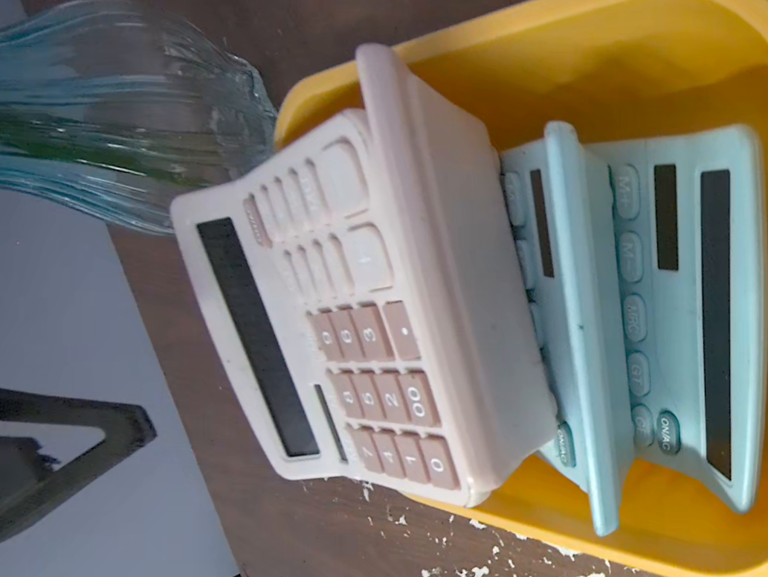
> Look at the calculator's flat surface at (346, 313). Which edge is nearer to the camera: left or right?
the right edge
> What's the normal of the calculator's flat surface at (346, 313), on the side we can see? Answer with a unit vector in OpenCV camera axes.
(-0.86, 0.17, -0.48)
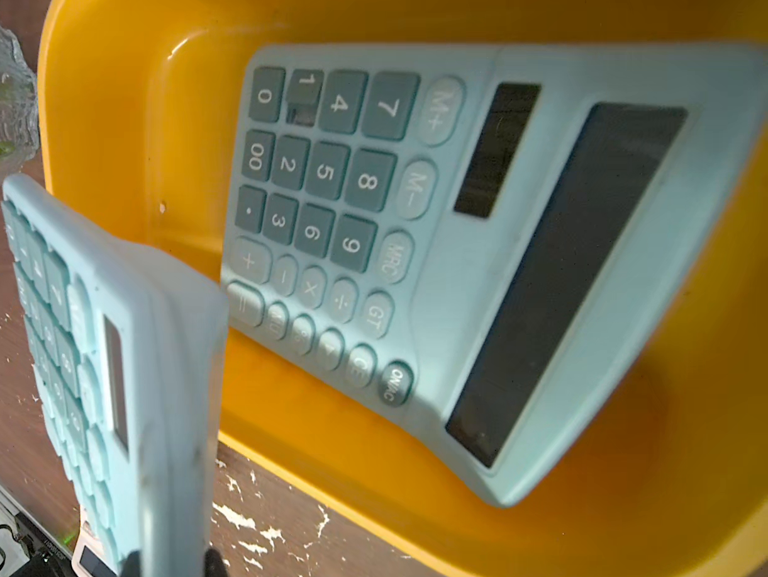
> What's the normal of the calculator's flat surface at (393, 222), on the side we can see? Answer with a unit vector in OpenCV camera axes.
(-0.43, 0.21, -0.88)
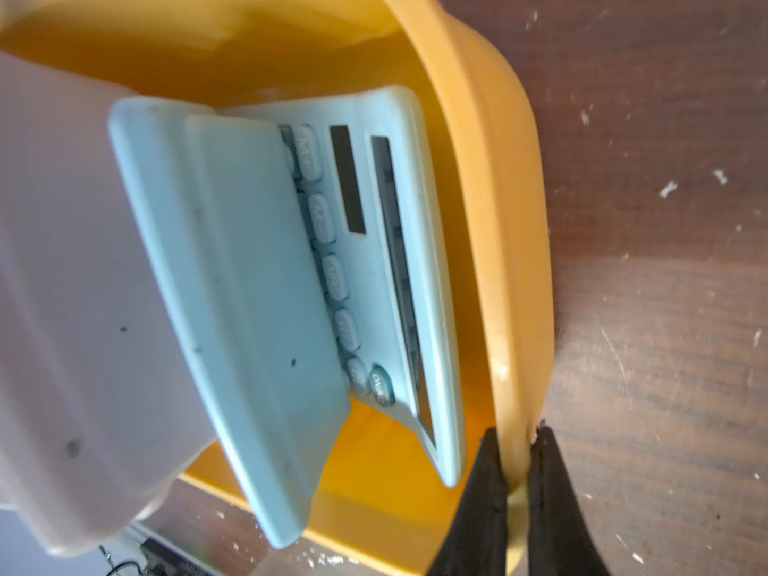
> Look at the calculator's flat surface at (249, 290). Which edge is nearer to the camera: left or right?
the left edge
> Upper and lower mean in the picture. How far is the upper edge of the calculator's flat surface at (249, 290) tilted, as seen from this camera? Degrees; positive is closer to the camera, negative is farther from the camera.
-3
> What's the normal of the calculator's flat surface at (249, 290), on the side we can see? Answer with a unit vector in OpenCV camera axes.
(0.91, -0.04, -0.42)
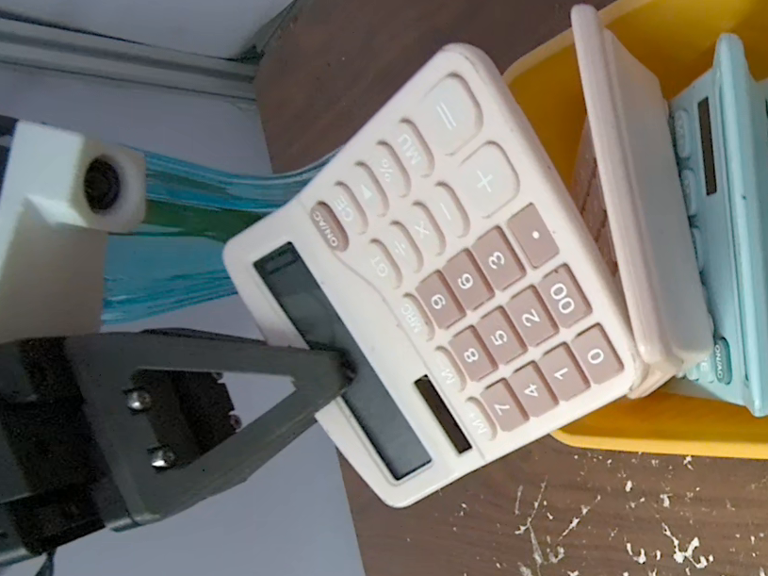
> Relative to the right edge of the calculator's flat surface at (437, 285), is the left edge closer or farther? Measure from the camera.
farther
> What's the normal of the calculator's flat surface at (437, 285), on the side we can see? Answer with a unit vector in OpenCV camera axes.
(-0.65, 0.20, -0.73)
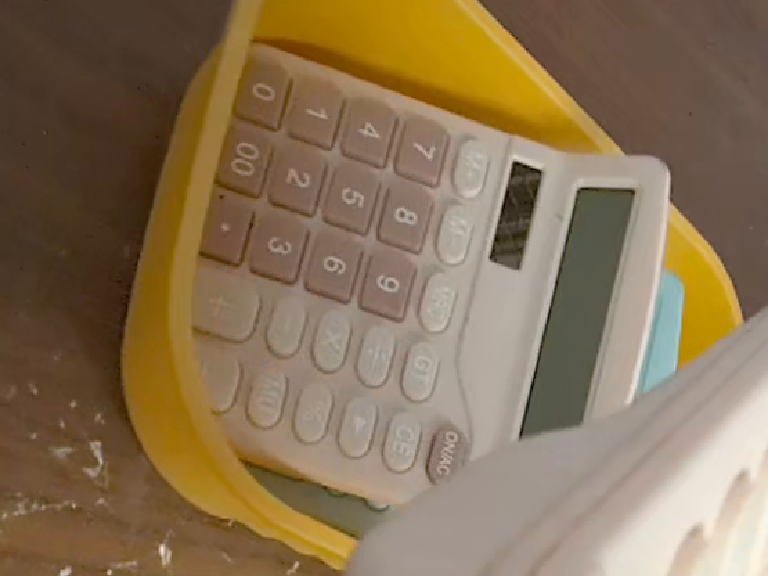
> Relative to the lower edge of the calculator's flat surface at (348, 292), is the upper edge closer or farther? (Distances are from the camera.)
farther
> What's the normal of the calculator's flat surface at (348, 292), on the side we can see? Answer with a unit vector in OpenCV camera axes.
(0.14, -0.42, -0.90)
